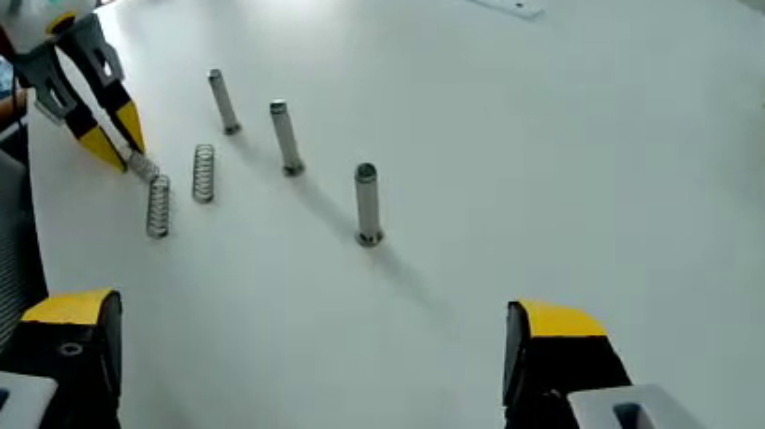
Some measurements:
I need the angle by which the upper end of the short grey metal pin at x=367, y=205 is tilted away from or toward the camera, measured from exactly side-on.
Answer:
50° toward
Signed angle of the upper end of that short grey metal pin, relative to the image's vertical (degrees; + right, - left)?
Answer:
-3
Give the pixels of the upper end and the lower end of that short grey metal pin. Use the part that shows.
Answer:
x=364, y=163 and x=369, y=246
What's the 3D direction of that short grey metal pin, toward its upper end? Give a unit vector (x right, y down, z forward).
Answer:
x=-0.02, y=-0.63, z=-0.77
